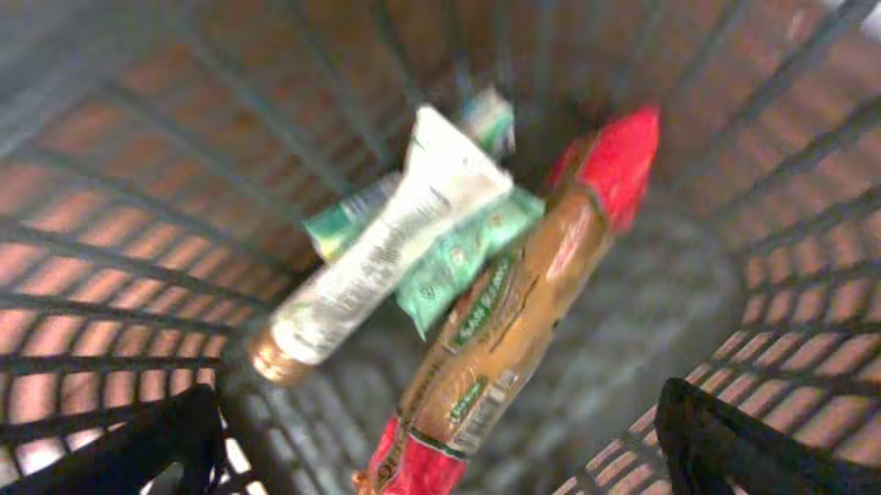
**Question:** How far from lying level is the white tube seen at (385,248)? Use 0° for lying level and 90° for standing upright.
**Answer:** 10°.

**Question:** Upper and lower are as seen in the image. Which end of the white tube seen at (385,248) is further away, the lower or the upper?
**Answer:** Lower.

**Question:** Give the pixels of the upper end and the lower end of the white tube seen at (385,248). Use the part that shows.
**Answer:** (475,145) and (290,356)

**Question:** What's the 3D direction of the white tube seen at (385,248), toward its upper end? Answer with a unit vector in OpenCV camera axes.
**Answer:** (0.66, -0.74, -0.15)

